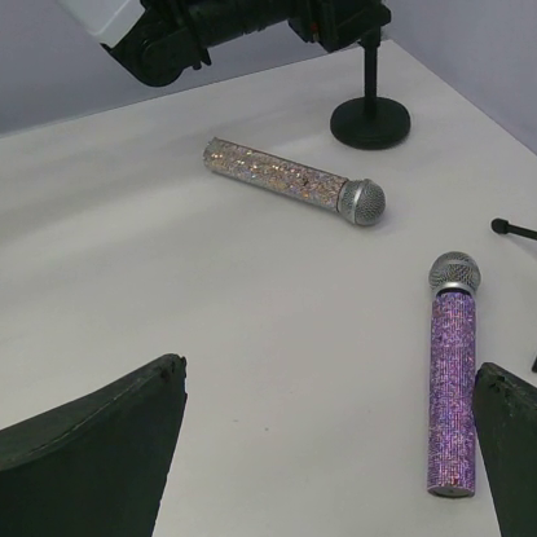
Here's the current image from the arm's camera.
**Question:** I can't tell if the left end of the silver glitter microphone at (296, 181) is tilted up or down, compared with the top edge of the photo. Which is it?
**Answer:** Up

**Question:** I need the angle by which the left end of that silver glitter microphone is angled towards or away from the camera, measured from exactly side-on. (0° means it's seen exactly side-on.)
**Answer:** Away by 28°

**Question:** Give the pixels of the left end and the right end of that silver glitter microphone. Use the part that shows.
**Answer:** (204, 151) and (384, 209)

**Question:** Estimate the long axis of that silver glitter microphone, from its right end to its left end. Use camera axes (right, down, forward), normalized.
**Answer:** x=-0.83, y=-0.33, z=0.45

